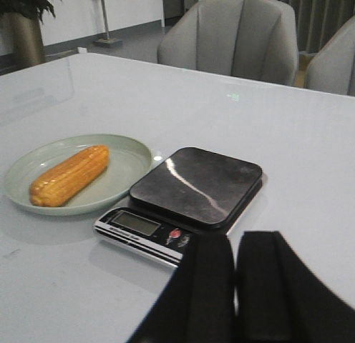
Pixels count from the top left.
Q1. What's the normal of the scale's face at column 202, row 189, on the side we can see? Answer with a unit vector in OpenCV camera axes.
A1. x=-0.05, y=-0.84, z=-0.55

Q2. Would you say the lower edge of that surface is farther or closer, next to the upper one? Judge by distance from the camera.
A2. Closer

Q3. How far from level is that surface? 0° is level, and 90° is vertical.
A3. 1 deg

